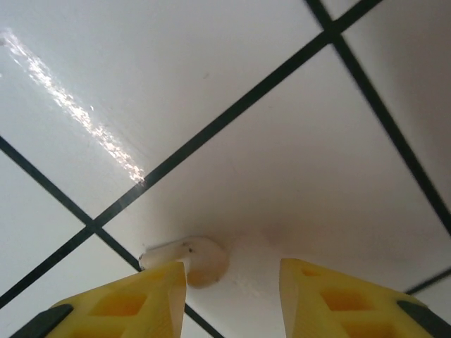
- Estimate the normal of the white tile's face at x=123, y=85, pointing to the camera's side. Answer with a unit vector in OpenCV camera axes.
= (-0.01, 0.34, -0.94)
